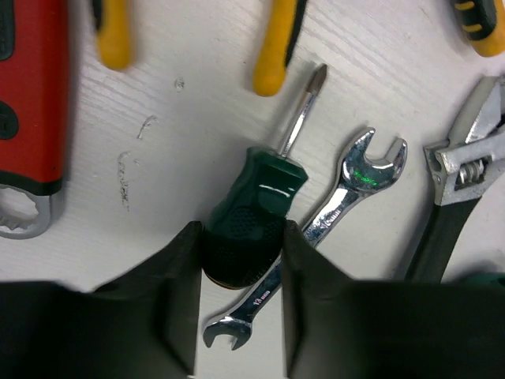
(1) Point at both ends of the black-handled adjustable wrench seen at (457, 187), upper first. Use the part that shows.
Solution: (490, 75) and (426, 287)
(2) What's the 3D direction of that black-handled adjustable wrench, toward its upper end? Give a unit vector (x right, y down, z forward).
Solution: x=0.05, y=-0.94, z=-0.34
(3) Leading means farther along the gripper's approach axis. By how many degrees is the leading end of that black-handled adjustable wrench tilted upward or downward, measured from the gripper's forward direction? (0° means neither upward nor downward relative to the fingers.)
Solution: upward by 60°
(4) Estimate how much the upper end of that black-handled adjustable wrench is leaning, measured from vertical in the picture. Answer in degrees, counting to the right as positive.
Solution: 17
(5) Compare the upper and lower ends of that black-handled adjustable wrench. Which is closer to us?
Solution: the upper end
